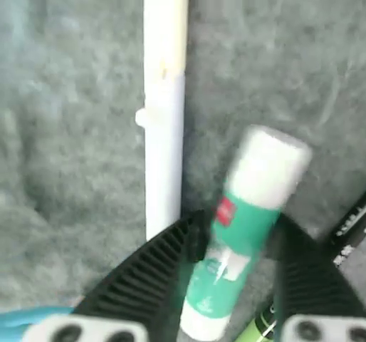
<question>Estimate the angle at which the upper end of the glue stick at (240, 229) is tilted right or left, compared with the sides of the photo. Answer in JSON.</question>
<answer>{"direction": "right", "degrees": 23}</answer>
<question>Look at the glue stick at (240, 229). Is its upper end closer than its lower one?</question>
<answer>yes</answer>
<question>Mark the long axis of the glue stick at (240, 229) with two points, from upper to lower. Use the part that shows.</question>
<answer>(280, 132) and (194, 339)</answer>
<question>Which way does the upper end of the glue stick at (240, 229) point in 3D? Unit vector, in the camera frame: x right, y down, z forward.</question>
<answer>(0.28, -0.88, -0.37)</answer>
